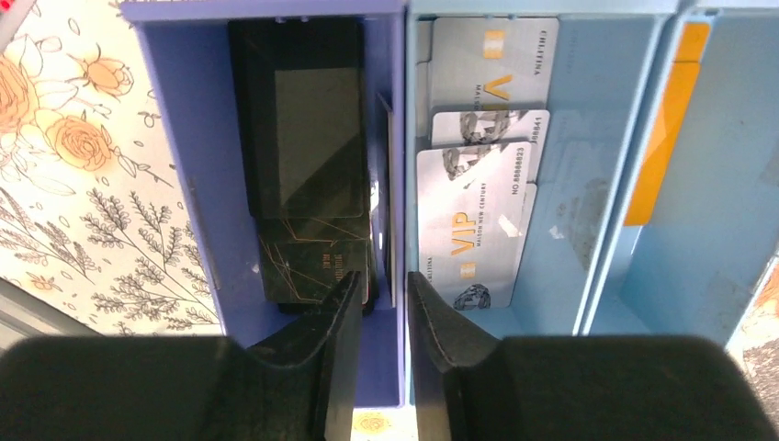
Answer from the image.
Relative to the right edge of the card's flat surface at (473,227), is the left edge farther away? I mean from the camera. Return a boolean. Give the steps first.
Normal (right, down, forward): x=0.12, y=0.53, z=-0.84
Result: False
